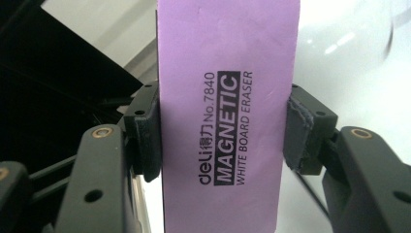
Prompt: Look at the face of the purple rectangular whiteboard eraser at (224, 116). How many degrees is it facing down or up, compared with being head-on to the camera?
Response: 13° down

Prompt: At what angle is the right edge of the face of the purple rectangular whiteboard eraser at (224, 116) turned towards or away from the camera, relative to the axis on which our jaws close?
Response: 4° away from the camera

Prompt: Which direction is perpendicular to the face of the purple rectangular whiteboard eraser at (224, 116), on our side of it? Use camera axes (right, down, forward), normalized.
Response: x=0.06, y=0.22, z=-0.97

